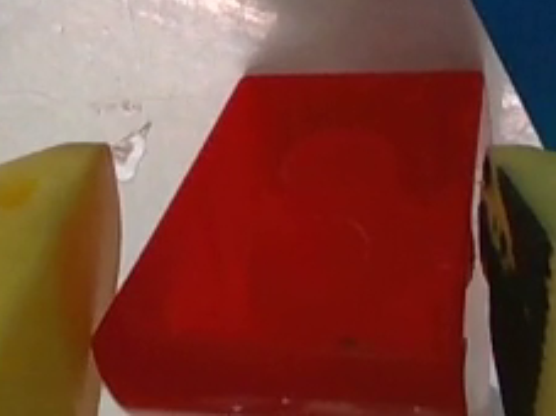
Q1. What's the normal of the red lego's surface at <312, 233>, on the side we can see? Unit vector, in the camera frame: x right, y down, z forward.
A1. (-0.13, -0.81, -0.58)

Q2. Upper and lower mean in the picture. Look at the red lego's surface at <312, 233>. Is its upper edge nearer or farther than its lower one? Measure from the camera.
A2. Farther

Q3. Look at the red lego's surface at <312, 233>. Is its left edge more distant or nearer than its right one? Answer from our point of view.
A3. More distant

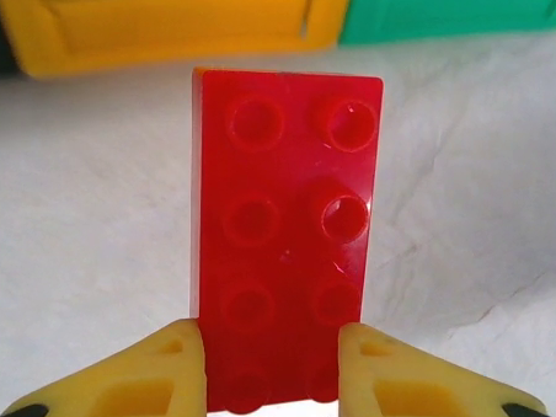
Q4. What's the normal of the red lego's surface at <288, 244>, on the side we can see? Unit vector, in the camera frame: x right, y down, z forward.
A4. (0.21, 0.22, -0.95)

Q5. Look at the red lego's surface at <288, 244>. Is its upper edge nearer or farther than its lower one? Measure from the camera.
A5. Nearer

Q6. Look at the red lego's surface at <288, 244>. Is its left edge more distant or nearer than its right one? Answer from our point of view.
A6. Nearer

